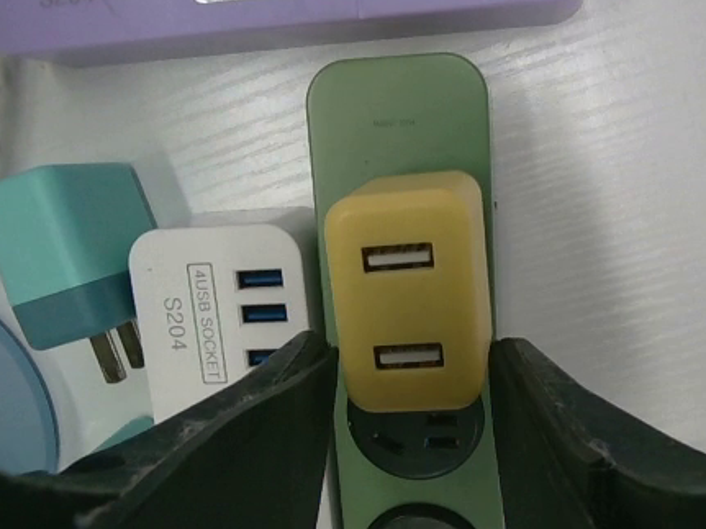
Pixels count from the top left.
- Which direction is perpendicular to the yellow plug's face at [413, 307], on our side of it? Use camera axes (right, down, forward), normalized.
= [-0.16, 0.24, -0.96]
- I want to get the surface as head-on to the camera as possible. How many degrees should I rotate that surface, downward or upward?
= turn it 17° upward
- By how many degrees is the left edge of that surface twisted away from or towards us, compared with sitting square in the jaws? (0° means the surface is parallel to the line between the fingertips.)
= 3° away from us
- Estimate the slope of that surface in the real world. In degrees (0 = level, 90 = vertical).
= 4°
